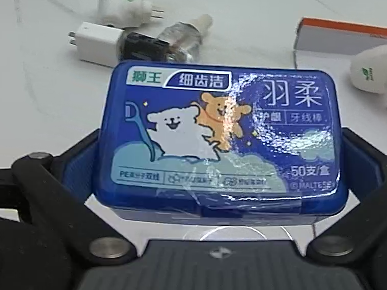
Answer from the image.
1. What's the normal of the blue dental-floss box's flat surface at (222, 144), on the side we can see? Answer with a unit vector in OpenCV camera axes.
(-0.02, -0.37, -0.93)
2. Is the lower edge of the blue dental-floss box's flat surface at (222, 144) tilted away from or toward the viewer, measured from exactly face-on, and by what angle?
22 degrees toward the viewer
